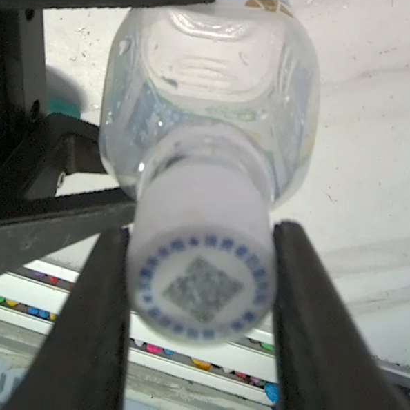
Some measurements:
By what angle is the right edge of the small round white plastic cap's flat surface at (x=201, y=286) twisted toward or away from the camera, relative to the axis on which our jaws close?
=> 0°
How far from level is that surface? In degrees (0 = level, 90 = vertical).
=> 7°
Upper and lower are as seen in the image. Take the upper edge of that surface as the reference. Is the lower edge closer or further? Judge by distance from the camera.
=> Further
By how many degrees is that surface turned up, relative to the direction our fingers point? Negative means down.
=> 8
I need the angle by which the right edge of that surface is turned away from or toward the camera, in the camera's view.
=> Toward the camera by 1°
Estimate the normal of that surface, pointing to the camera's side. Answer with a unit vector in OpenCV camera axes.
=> (0.00, 0.67, -0.74)
